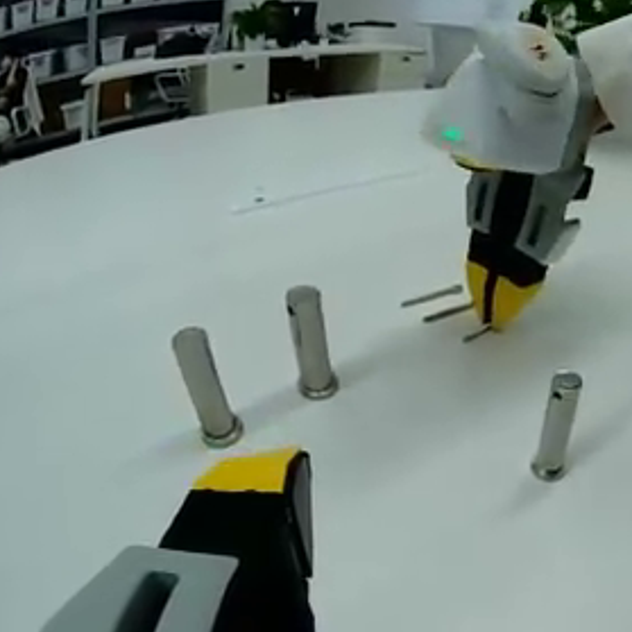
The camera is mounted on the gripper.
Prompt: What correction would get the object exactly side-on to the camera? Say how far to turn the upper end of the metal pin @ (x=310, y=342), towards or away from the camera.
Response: turn it 37 degrees away from the camera

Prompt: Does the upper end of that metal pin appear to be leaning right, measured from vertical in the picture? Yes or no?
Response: no

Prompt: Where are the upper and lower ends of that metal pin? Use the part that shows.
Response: (x=302, y=285) and (x=320, y=398)

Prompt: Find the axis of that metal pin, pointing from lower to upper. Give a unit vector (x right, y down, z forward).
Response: x=-0.10, y=-0.83, z=-0.55

